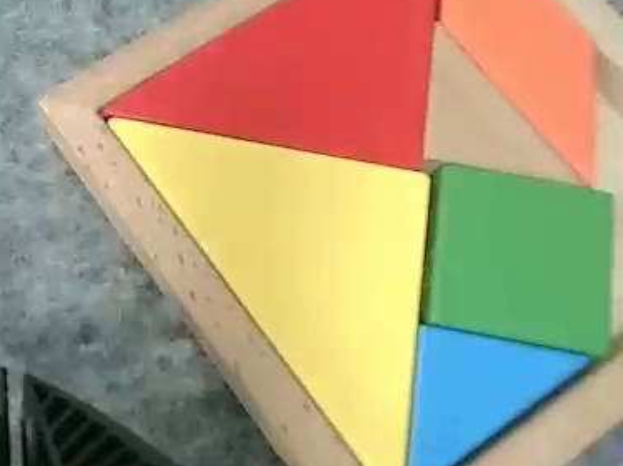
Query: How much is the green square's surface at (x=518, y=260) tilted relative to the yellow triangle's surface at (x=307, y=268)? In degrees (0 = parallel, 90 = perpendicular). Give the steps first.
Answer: Normal (right, down, forward): (0.27, -0.32, -0.91)
Other normal: (0.27, -0.34, -0.90)
Result: 1 deg
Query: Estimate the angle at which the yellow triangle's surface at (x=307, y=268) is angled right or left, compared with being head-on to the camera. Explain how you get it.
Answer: Normal (right, down, forward): (0.27, -0.34, -0.90)
Result: right by 16 deg
